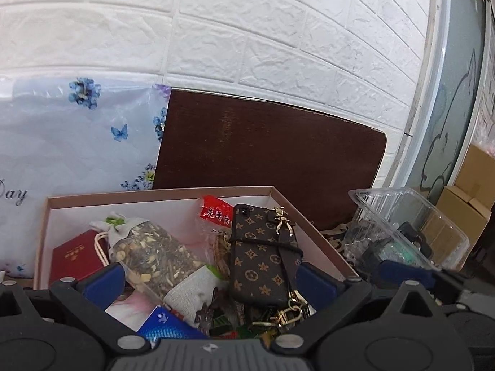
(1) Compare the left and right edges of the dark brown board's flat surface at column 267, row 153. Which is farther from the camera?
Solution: The right edge
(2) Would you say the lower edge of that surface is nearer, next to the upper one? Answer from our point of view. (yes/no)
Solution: No
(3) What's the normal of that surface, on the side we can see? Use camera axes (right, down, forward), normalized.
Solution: x=0.51, y=0.44, z=-0.74
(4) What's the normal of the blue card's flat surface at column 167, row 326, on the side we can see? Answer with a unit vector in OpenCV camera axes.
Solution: x=0.37, y=-0.74, z=-0.56
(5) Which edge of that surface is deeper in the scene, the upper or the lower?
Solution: The upper edge
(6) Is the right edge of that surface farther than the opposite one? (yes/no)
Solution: Yes
